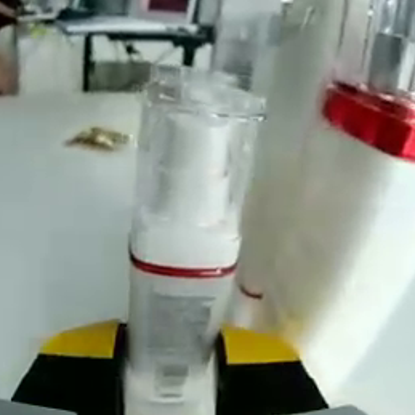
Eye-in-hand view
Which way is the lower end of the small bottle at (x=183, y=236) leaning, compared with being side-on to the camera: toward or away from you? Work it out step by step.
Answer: Ends: lower (x=161, y=401); upper (x=201, y=70)
Axis, upper to lower (right, down, forward): (-0.13, 0.92, 0.36)
Result: away from me
